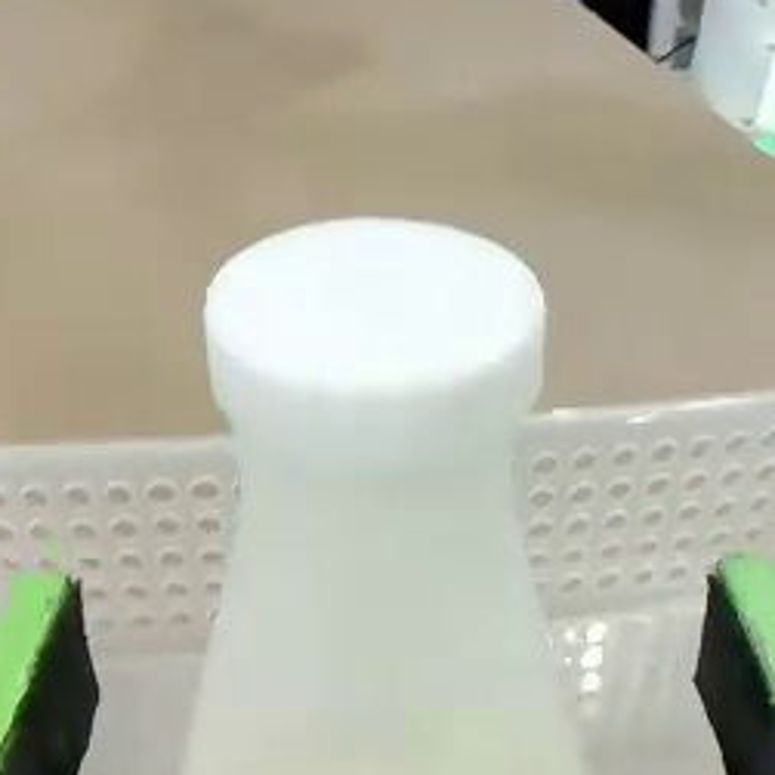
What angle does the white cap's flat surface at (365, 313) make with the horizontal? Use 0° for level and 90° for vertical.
2 degrees
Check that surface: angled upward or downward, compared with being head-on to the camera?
Upward
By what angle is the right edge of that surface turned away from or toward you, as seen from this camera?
Toward me by 1 degree
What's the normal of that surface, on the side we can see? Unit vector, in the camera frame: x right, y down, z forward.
x=0.00, y=-0.81, z=-0.59
